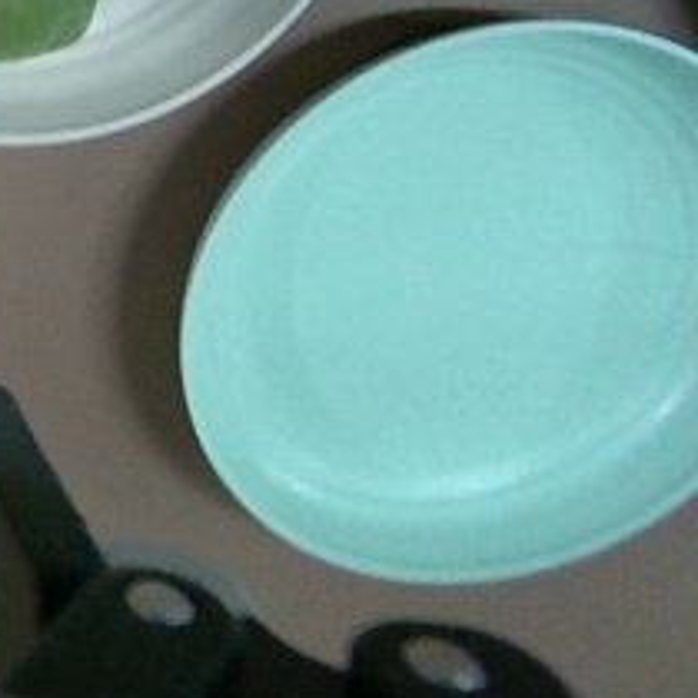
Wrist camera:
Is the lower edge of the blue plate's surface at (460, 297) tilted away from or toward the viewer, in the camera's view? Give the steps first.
Normal (right, down, forward): x=0.44, y=0.51, z=-0.74
Result: Away from the viewer.
